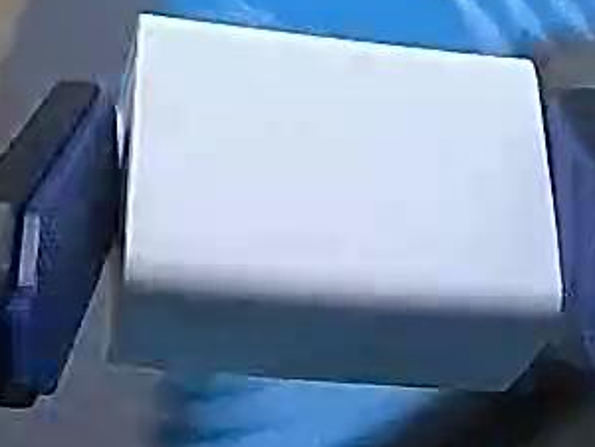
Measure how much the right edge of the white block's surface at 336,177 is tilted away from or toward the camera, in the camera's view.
Away by 7 degrees.

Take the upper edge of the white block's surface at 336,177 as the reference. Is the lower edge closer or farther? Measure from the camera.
Closer.

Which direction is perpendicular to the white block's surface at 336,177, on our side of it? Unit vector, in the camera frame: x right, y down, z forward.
(0.09, -0.53, -0.84)

